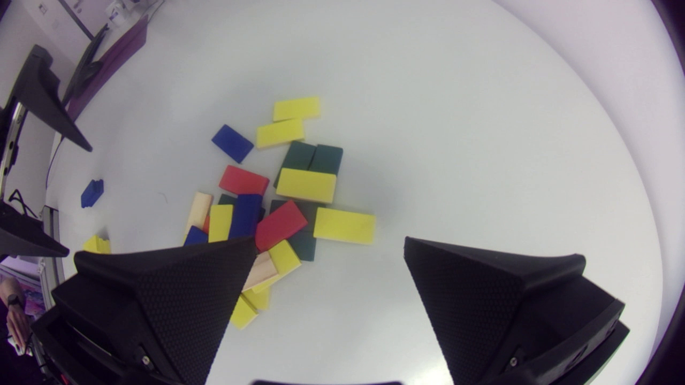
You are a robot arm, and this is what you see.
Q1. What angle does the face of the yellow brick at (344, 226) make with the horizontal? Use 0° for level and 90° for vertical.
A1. 5 degrees

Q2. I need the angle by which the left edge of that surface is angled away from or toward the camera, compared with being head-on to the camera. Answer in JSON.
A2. {"direction": "toward", "degrees": 1}

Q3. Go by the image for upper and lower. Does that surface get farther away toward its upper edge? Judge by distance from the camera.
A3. yes

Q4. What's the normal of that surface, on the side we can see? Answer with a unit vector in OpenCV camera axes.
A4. x=0.01, y=-0.29, z=-0.96

